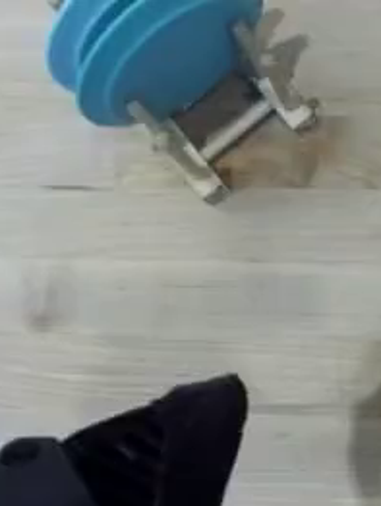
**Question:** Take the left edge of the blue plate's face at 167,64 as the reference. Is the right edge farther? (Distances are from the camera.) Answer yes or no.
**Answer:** yes

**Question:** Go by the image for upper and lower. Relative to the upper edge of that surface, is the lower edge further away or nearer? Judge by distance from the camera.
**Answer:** further away

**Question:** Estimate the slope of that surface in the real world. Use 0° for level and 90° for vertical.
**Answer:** 82 degrees

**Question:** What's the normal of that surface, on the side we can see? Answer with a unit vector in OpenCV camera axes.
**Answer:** [0.58, 0.78, -0.24]

